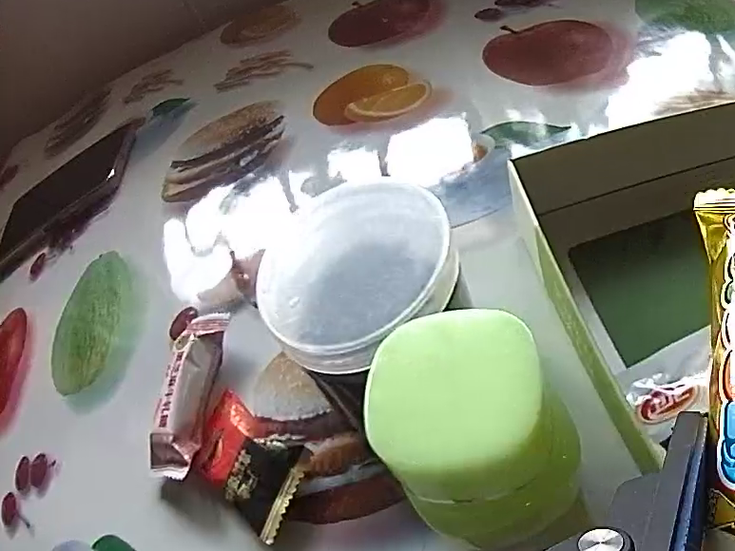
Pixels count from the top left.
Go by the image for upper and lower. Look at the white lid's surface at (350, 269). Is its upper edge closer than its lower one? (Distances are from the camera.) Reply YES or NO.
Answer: NO
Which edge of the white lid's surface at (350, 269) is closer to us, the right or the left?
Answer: Right.
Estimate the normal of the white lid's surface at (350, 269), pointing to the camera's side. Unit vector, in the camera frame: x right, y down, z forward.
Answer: (-0.33, -0.60, -0.73)
